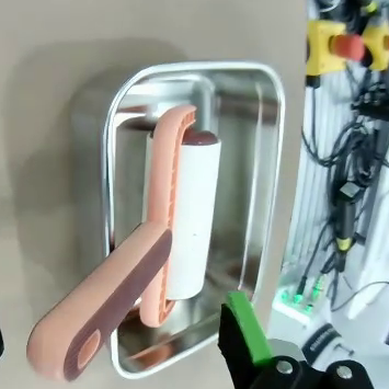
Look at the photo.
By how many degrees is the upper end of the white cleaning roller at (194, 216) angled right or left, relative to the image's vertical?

6° right

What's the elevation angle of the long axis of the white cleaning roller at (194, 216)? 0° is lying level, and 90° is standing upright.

1°

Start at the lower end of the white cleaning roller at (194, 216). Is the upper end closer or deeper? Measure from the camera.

Closer

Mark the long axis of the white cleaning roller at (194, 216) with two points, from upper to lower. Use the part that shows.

(201, 130) and (184, 301)

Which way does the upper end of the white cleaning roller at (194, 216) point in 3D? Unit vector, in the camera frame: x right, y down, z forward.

x=0.08, y=-0.93, z=-0.36

